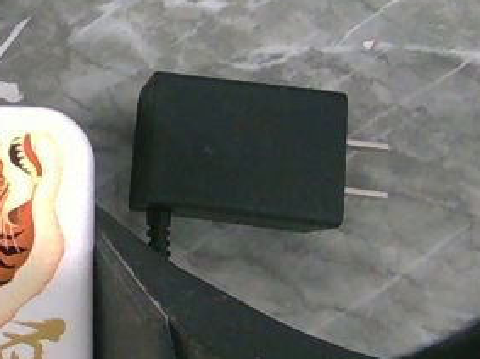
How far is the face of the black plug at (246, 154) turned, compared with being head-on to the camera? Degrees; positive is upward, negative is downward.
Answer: 9
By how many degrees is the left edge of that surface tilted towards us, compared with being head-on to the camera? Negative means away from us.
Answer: 18
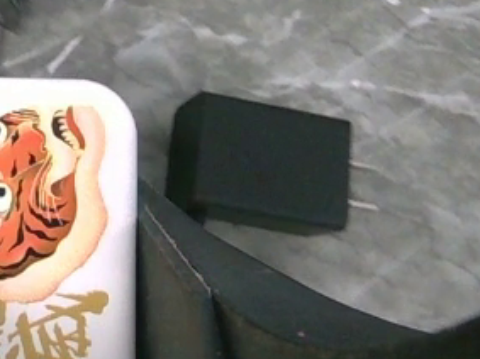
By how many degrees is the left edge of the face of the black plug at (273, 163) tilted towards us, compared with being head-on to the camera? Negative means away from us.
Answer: 28
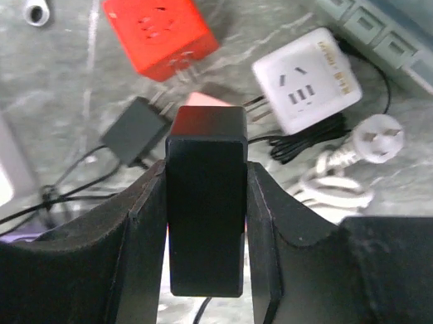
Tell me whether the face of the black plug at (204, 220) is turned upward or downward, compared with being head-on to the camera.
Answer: down
